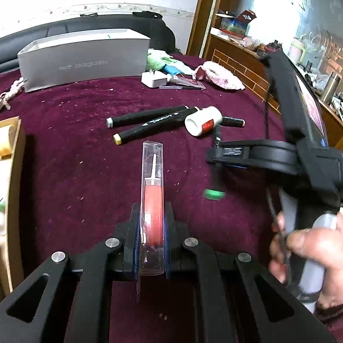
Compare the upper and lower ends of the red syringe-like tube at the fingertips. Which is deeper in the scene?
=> upper
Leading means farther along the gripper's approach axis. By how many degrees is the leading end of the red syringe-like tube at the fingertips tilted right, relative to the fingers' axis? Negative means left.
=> 1
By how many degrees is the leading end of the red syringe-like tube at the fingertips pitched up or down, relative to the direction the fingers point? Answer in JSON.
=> {"direction": "up", "degrees": 35}
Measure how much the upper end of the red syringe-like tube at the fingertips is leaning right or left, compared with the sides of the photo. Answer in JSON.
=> {"direction": "none", "degrees": 0}
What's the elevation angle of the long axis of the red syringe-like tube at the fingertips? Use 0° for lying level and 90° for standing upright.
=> 1 degree
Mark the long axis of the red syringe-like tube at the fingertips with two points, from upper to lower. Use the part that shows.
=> (152, 141) and (151, 275)
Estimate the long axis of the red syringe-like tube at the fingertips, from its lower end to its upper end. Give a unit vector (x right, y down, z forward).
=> x=-0.06, y=-0.79, z=0.60
